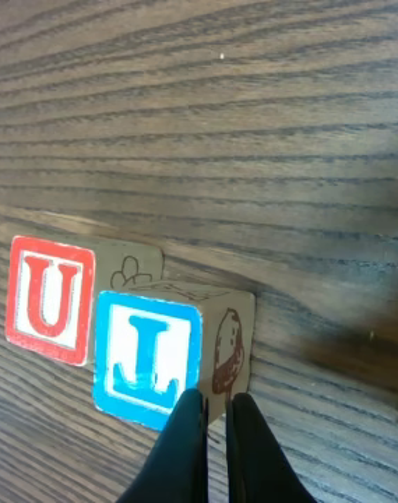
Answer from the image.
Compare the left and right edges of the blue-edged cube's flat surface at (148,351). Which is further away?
Left
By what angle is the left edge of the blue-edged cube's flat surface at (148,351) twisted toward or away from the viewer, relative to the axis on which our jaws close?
25 degrees away
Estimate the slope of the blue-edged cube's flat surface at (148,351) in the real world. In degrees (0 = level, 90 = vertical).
0 degrees
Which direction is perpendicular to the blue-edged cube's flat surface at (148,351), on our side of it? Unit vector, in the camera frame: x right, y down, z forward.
[-0.48, 0.01, -0.87]
